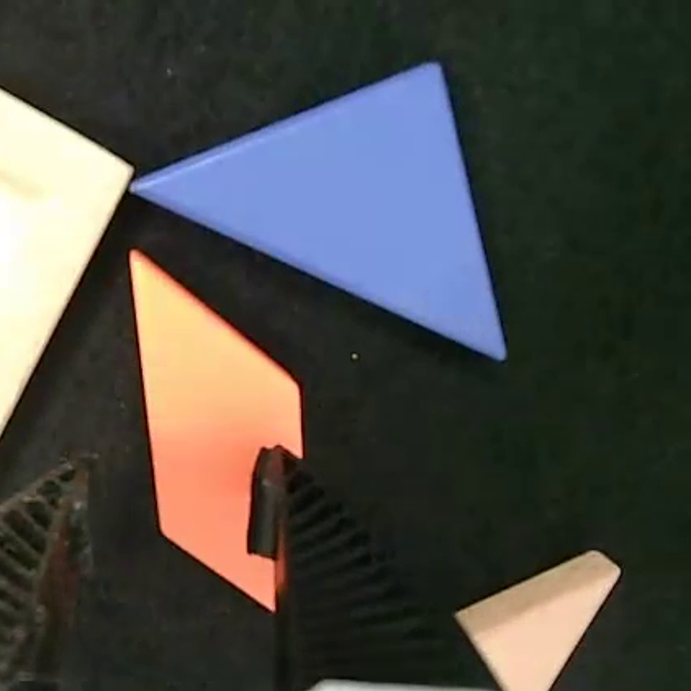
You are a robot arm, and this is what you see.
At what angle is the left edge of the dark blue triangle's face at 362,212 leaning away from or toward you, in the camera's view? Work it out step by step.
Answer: Normal (right, down, forward): [0.25, 0.29, -0.92]
Result: Toward me by 16°
